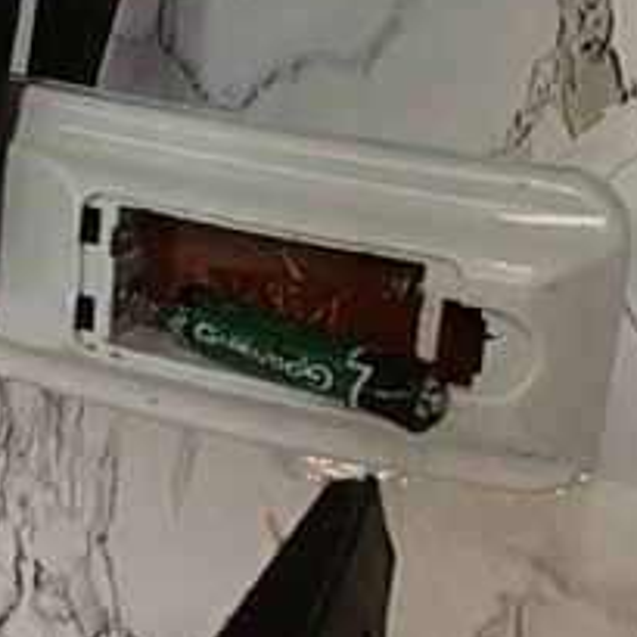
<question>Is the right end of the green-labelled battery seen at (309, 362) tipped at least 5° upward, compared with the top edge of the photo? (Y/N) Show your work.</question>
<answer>Ends: right (448, 407); left (172, 312)
Result: N</answer>
